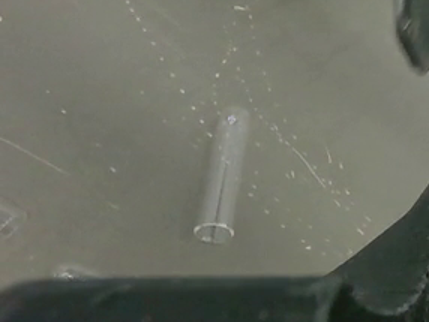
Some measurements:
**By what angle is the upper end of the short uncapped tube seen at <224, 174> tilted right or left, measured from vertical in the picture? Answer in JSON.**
{"direction": "right", "degrees": 11}

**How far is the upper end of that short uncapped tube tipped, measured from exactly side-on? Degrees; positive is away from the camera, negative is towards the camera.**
36

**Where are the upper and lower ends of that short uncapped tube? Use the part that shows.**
<236, 106> and <211, 243>

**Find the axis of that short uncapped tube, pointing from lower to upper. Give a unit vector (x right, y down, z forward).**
[0.14, -0.79, 0.60]

